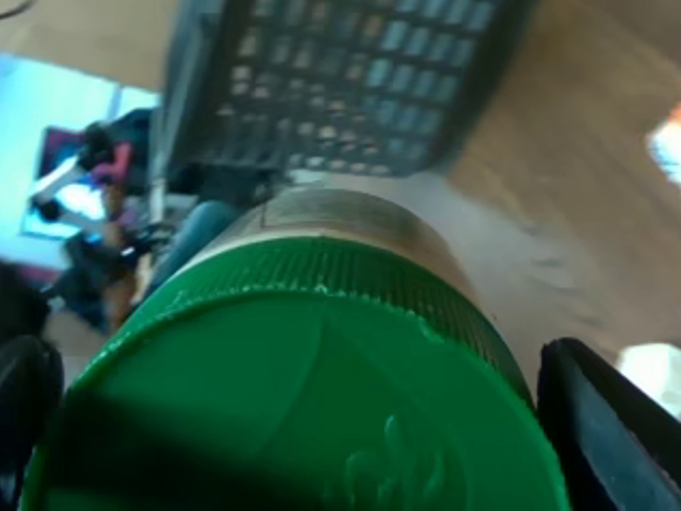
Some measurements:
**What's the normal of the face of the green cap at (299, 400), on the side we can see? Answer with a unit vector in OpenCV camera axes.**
(-0.03, 0.33, -0.94)

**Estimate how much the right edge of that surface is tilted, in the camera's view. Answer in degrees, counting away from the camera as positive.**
-5

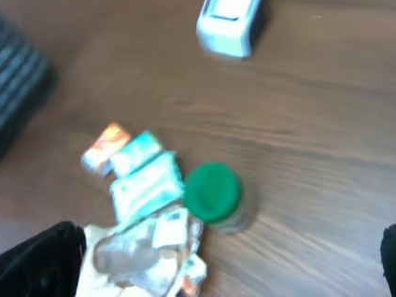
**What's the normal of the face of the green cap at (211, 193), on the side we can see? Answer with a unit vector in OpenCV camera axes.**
(-0.40, -0.37, -0.84)

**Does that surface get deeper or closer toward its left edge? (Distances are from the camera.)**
Deeper

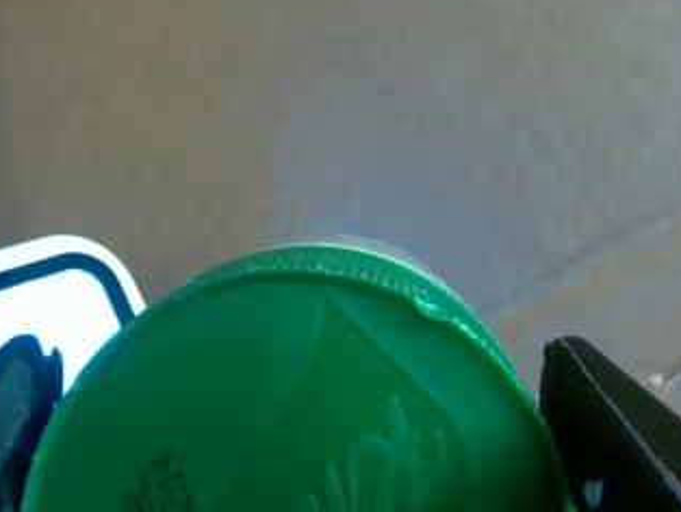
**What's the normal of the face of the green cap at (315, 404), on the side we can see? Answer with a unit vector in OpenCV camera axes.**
(0.03, 0.05, -1.00)

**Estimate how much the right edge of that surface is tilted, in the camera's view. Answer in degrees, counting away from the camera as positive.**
0

